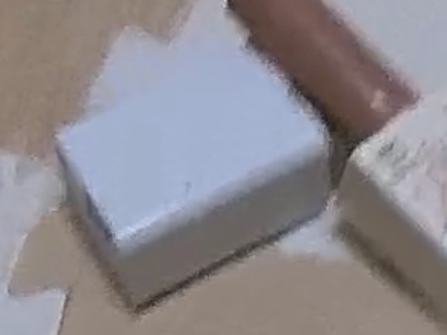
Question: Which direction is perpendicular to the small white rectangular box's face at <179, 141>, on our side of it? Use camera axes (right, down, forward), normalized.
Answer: (-0.08, -0.62, -0.78)

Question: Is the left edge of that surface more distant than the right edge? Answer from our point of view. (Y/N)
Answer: Y

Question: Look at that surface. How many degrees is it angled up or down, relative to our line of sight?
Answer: up by 40 deg

